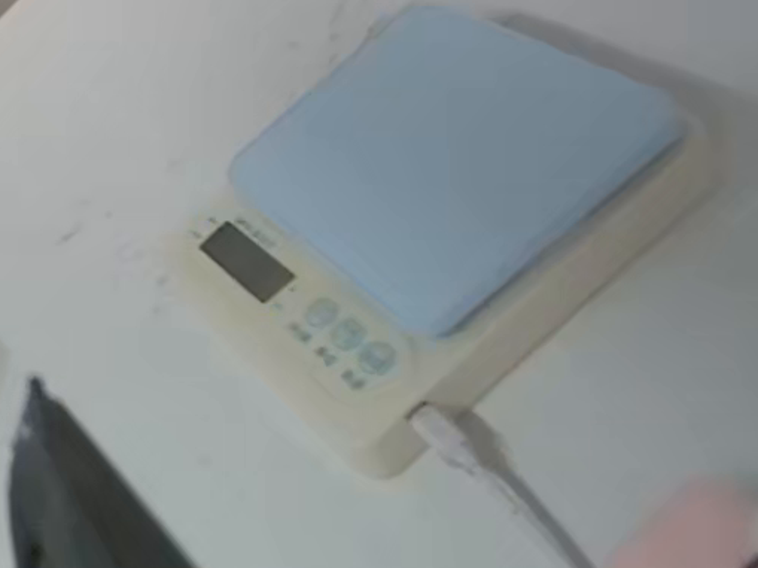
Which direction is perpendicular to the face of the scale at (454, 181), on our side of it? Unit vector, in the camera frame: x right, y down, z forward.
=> [-0.39, -0.57, -0.73]
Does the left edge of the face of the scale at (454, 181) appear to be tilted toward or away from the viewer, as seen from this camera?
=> Away
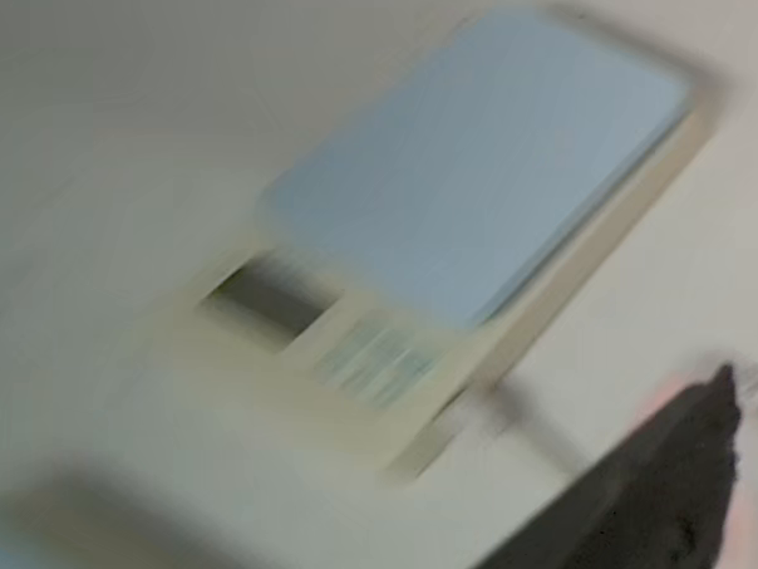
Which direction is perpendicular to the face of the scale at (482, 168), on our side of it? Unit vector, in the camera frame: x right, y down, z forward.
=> [-0.46, -0.49, -0.74]
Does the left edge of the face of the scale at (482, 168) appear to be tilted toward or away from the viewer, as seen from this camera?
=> Away
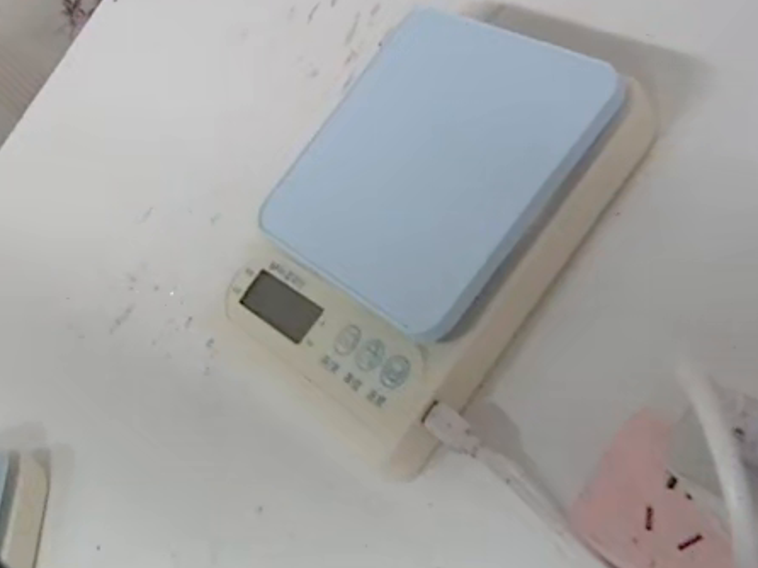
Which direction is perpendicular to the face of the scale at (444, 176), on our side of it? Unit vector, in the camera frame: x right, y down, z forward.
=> [-0.50, -0.49, -0.71]
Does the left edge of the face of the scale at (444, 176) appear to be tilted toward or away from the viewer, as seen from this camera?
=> Away
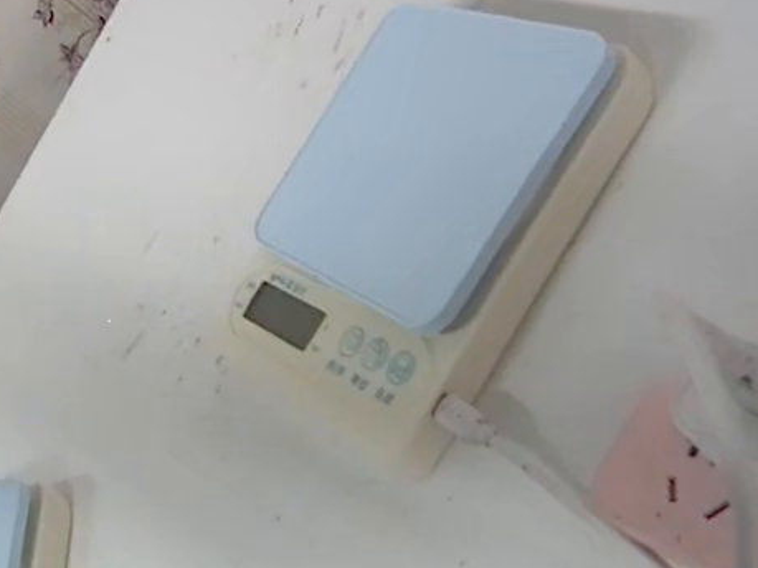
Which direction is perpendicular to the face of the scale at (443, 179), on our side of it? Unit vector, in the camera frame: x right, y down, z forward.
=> [-0.56, -0.46, -0.69]
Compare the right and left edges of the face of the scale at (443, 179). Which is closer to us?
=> Right
